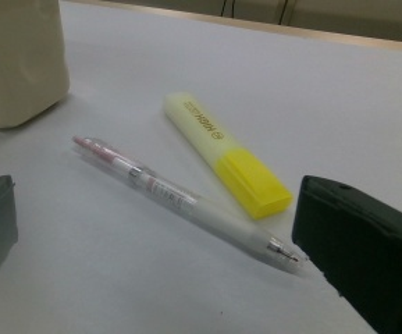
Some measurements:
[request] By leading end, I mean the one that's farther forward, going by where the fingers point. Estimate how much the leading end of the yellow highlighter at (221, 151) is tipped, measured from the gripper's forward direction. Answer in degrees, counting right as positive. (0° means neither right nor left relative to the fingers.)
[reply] -21
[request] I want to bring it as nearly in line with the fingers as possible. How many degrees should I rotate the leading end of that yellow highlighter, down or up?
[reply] Turn it down by 24 degrees.
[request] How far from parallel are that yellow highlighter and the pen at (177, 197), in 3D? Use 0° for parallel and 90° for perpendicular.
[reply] 31 degrees.
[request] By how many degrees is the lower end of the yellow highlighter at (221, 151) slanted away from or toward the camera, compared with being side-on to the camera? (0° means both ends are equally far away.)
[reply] Toward by 40 degrees.
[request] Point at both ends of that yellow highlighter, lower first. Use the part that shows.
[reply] (278, 213) and (168, 94)
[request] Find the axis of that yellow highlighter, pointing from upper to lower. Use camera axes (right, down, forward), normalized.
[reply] [0.49, 0.63, -0.60]
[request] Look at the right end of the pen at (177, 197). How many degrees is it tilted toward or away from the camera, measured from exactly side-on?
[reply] Toward by 20 degrees.
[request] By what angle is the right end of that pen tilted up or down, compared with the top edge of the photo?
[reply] Down by 30 degrees.
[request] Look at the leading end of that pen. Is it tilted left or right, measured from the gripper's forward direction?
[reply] Left.
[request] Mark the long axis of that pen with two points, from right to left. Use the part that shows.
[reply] (299, 267) and (73, 138)
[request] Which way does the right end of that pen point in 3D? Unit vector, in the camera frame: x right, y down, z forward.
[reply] [0.86, 0.44, -0.27]
